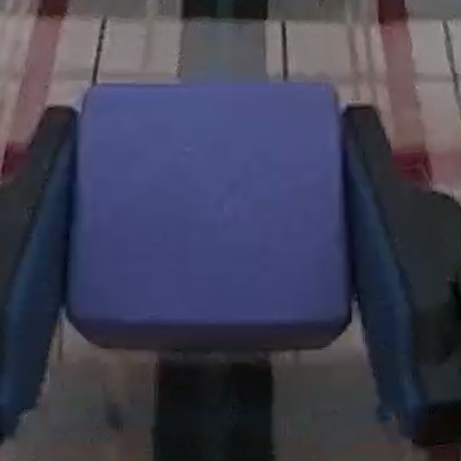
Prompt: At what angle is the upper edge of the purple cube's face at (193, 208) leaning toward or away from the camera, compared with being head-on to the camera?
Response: Away from the camera by 19 degrees

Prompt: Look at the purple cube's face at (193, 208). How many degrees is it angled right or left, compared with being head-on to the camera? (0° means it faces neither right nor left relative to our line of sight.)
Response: 0 degrees

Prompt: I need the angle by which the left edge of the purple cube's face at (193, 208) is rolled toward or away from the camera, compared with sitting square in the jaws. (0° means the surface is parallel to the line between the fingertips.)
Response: 0 degrees

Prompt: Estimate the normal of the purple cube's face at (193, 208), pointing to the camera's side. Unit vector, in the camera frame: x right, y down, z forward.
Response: x=0.03, y=-0.30, z=-0.95

